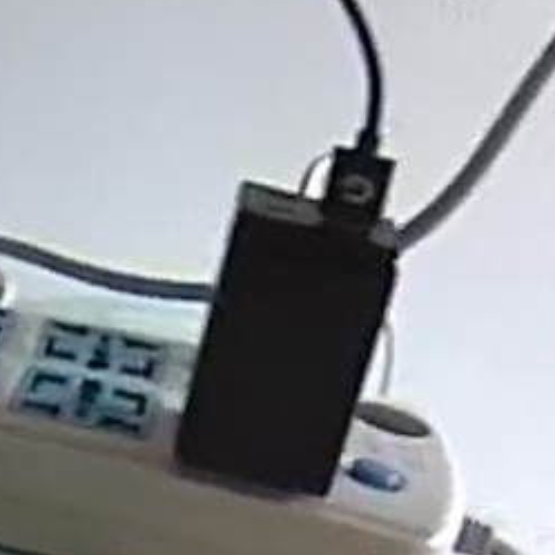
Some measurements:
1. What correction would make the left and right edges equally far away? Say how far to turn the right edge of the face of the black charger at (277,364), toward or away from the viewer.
0 degrees
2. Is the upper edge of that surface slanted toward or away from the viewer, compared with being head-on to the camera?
toward
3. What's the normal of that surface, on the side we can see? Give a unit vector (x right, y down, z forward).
(0.01, 0.29, -0.96)
